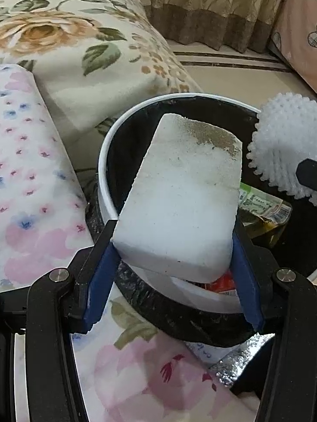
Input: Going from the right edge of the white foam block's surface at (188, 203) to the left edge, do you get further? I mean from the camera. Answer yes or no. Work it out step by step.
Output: Normal (right, down, forward): (0.13, -0.43, -0.89)
Result: no
